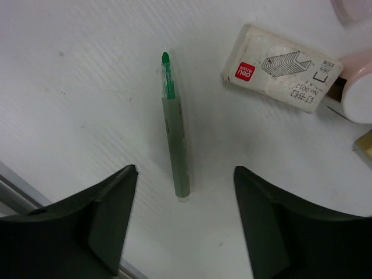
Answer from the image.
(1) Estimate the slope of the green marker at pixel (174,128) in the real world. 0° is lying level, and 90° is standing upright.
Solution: 2 deg
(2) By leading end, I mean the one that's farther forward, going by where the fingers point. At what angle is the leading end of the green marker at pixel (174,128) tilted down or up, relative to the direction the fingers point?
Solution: 66 deg up
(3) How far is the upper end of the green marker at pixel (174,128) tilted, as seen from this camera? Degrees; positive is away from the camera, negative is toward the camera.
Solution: -25
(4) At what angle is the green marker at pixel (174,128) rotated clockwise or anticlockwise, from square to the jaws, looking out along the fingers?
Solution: 5 deg anticlockwise
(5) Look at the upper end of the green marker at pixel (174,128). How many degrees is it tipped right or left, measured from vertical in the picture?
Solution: 7 deg left
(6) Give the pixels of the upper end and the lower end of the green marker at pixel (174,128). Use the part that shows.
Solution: (165,52) and (183,201)
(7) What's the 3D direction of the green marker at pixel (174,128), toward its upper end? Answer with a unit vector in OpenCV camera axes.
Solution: (-0.09, -0.90, -0.43)
